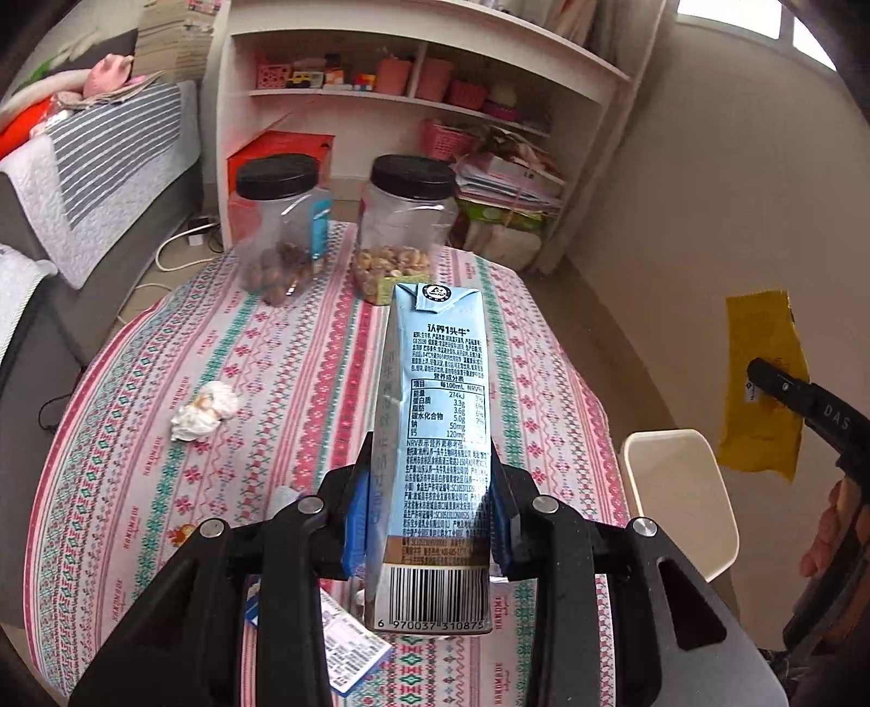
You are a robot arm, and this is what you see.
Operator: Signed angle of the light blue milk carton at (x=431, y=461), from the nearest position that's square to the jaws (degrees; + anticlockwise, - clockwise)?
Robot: -2
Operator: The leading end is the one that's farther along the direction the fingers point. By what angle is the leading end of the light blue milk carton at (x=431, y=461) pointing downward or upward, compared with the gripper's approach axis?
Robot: up by 48 deg
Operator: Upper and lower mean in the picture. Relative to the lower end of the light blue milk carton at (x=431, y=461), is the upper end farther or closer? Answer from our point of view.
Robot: farther
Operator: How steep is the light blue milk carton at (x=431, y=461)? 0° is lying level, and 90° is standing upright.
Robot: 14 deg
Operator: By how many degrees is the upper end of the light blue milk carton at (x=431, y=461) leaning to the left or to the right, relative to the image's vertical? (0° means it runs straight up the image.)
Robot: right by 1 deg
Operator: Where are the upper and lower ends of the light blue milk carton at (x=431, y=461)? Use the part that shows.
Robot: (x=434, y=284) and (x=427, y=636)
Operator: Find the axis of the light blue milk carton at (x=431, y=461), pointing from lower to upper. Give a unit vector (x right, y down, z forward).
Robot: (0.01, -0.88, 0.47)
